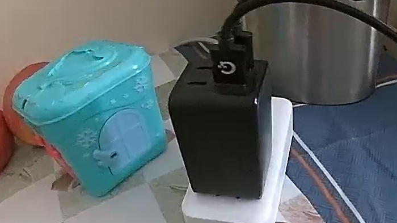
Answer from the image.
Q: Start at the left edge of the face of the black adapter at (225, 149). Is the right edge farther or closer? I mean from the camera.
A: closer
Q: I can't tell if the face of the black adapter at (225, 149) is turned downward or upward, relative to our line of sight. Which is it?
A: down
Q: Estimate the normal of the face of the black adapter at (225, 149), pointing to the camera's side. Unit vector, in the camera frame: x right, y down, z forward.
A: x=-0.24, y=0.62, z=-0.75
